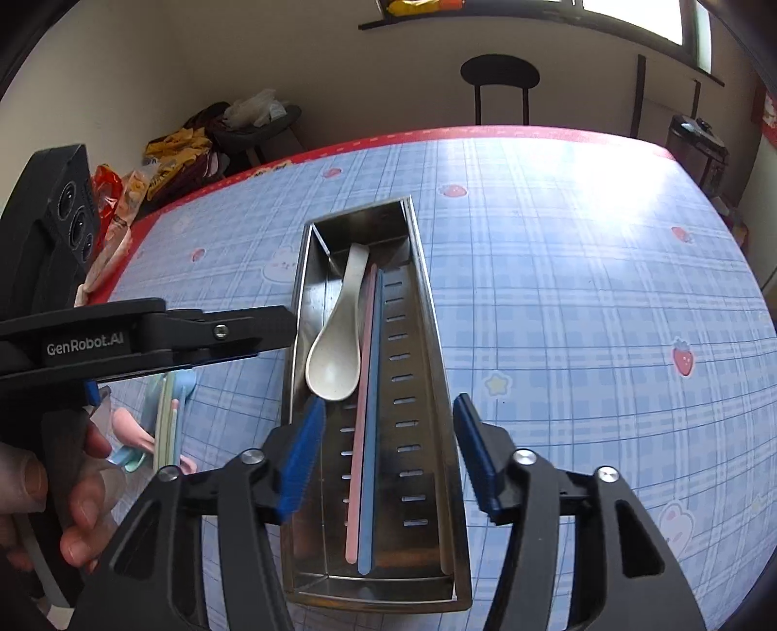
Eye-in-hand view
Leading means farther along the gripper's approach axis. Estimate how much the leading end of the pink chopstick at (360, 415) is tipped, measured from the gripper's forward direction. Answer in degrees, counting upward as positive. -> 44
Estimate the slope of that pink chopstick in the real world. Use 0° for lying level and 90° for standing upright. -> 1 degree.
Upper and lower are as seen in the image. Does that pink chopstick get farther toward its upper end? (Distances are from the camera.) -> Yes.
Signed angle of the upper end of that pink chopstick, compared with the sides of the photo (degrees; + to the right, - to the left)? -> 4
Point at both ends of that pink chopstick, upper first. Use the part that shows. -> (373, 264) and (351, 563)
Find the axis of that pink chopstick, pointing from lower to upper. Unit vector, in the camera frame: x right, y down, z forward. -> (0.04, -0.84, 0.54)
